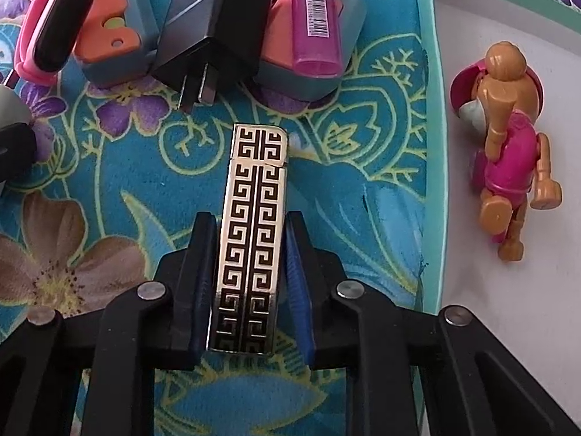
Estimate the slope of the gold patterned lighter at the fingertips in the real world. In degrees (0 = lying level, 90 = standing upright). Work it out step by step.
Ends: upper (263, 125); lower (240, 353)
Axis, lower to upper (right, down, forward): [0.06, -0.96, 0.26]
Up: [0.10, -0.24, -0.96]
Result: 1 deg.
